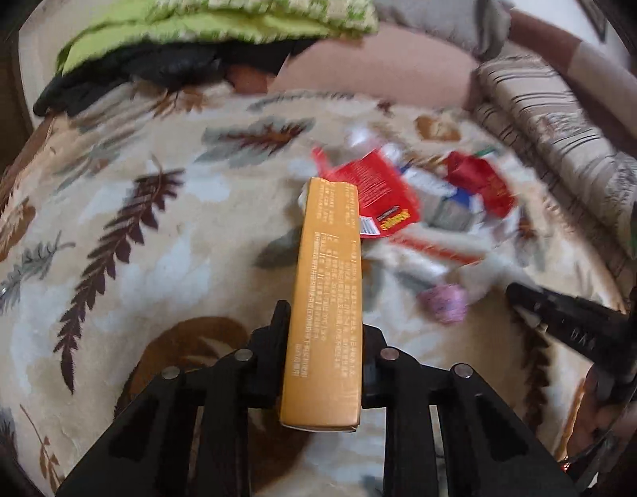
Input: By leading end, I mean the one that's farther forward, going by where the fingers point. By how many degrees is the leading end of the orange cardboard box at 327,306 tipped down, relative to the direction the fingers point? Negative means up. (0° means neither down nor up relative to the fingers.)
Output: -40
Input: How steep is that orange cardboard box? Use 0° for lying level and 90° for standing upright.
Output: 4 degrees
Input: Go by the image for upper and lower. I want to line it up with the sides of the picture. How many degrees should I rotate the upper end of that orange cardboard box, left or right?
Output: turn it left by 3 degrees
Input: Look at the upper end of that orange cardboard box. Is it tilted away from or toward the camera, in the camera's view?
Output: away
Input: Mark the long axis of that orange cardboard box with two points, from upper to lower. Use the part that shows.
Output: 332,178 and 320,431
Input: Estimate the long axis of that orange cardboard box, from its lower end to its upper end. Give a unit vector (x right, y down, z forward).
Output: (0.06, -0.83, 0.55)
